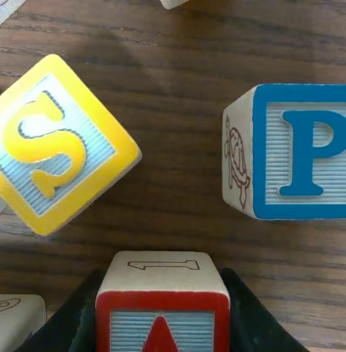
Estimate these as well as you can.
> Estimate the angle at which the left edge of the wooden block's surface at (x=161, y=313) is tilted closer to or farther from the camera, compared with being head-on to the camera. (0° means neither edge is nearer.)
0 deg
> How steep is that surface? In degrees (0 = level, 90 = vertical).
1 deg
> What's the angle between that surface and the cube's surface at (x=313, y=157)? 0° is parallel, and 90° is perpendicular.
1 deg
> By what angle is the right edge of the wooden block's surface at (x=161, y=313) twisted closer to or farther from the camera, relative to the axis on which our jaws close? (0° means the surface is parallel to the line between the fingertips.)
0 deg
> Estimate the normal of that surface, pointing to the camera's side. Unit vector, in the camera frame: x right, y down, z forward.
x=0.04, y=0.03, z=-1.00
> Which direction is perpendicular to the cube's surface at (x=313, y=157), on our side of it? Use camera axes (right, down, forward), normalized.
x=0.06, y=0.03, z=-1.00
